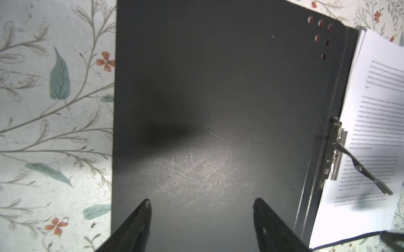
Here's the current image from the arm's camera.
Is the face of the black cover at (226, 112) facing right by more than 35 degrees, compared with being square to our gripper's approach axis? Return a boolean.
False

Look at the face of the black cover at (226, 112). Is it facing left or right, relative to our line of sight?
Right.

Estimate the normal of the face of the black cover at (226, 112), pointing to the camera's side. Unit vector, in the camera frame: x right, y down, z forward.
[0.27, 0.17, -0.95]

